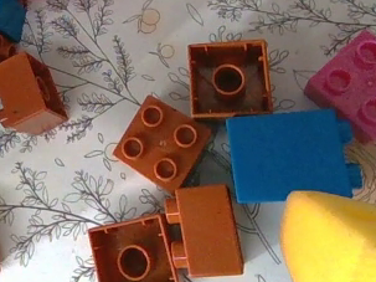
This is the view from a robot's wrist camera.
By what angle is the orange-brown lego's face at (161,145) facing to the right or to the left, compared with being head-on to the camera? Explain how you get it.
Normal (right, down, forward): (-0.13, -0.16, -0.98)
Result: Left by 10 degrees.
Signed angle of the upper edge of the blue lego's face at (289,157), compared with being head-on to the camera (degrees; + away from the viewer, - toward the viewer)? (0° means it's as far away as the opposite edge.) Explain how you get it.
Normal (right, down, forward): (-0.09, -0.13, -0.99)
Result: 6
